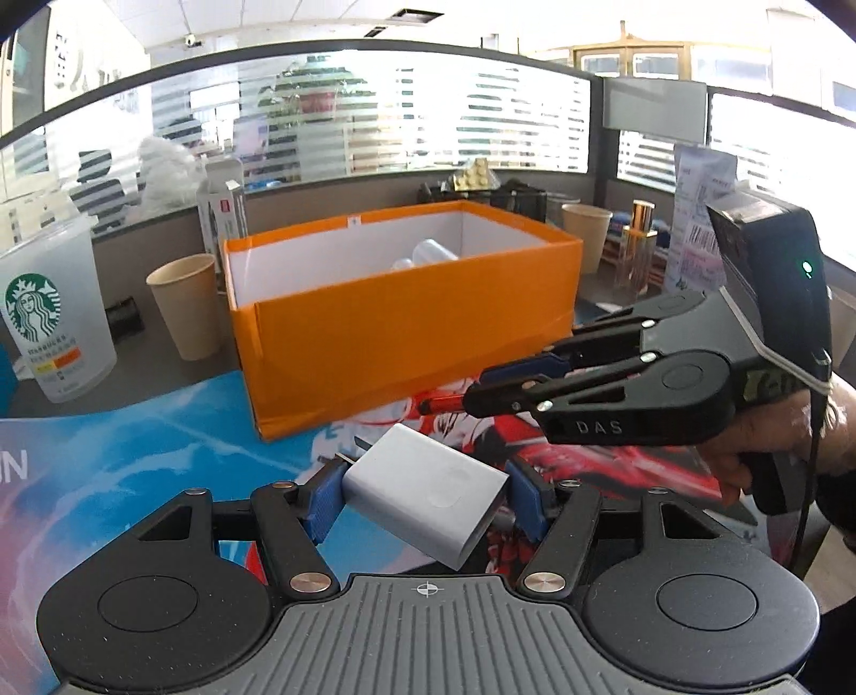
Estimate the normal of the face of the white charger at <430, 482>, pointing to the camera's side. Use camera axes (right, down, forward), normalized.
[-0.08, -0.78, -0.62]
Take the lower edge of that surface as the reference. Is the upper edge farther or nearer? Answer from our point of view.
farther
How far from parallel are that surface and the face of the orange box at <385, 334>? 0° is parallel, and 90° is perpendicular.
83°
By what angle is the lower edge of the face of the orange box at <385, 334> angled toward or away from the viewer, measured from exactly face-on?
away from the viewer by 25°
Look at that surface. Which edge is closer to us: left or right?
the left edge
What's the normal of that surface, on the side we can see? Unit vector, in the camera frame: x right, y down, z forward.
[0.46, 0.43, -0.78]
